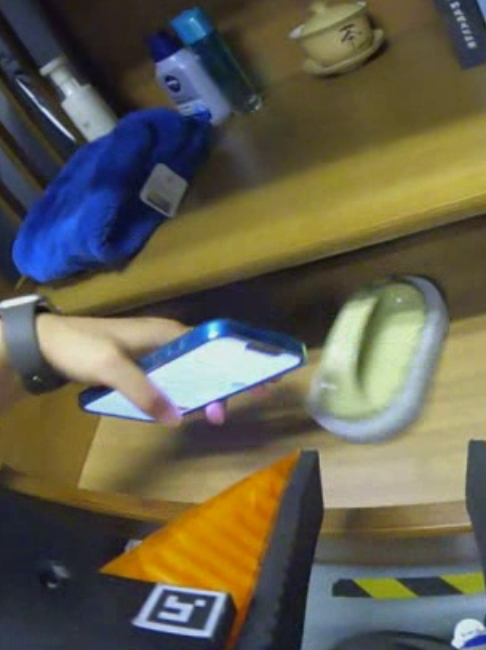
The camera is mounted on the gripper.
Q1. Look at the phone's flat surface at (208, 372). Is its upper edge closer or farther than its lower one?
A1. Closer

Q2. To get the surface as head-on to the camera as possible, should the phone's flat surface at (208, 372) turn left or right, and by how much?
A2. Turn it right by 4 degrees

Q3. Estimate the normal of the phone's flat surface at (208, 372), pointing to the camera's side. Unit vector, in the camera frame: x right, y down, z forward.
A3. [-0.01, 0.80, -0.60]

